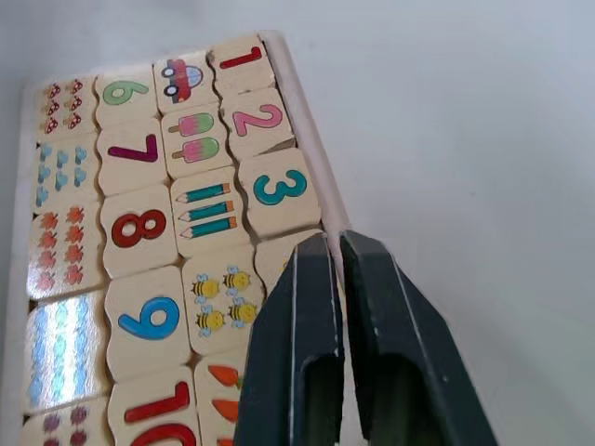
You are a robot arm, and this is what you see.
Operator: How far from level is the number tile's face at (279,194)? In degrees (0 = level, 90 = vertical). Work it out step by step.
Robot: Normal (right, down, forward): x=-0.03, y=-0.38, z=-0.92
Up: x=-0.05, y=-0.40, z=-0.91
Result: 2 deg
